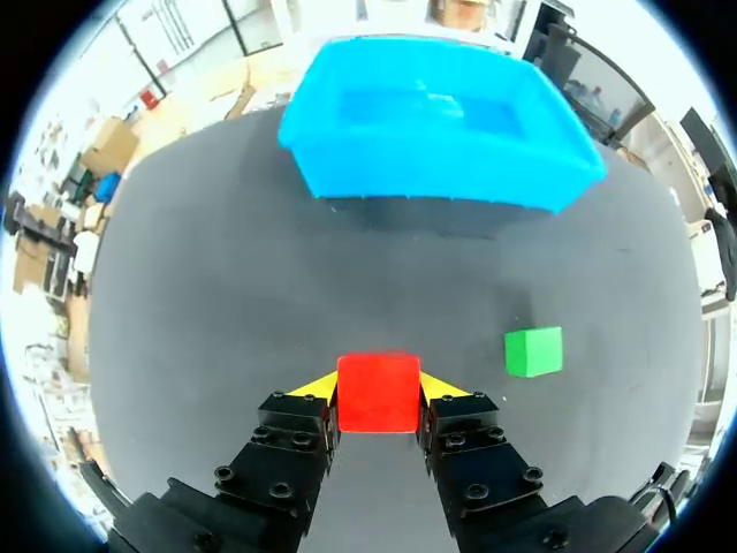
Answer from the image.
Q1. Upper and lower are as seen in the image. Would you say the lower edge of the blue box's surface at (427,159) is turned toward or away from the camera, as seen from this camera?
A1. away from the camera

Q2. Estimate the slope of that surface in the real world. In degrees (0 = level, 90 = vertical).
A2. 87°

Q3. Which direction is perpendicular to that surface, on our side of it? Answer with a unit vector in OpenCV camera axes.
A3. x=-0.02, y=0.98, z=-0.20

